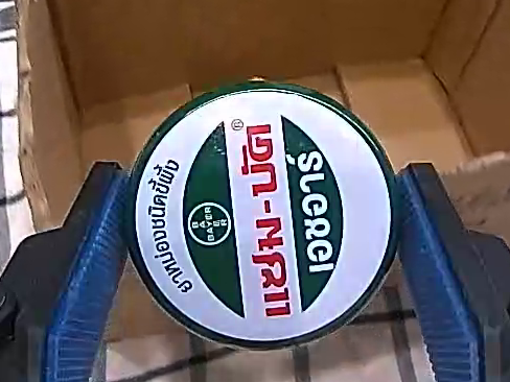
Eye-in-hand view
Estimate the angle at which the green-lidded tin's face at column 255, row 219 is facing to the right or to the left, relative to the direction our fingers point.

1 deg left

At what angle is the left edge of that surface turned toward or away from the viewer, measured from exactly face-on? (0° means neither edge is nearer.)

1 deg away

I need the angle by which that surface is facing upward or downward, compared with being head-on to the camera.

4 deg down

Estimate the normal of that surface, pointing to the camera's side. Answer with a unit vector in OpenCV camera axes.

[-0.02, 0.03, -1.00]

